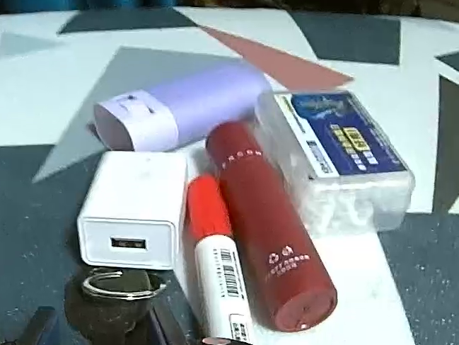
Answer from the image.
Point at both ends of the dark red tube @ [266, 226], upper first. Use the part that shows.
[224, 123] and [304, 330]
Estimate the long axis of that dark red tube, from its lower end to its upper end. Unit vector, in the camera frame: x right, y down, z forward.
(-0.23, -0.61, 0.76)
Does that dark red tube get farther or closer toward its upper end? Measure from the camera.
farther
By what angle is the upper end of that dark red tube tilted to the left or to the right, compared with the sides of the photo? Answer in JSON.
{"direction": "left", "degrees": 21}
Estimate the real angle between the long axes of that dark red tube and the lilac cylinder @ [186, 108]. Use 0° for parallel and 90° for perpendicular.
64 degrees
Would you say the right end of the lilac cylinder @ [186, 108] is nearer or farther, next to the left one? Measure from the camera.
farther
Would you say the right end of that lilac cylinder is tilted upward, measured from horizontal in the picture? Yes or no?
yes
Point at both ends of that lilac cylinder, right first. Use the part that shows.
[272, 77] and [99, 141]
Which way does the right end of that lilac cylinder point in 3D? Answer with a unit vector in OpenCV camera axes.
(0.77, -0.35, 0.54)
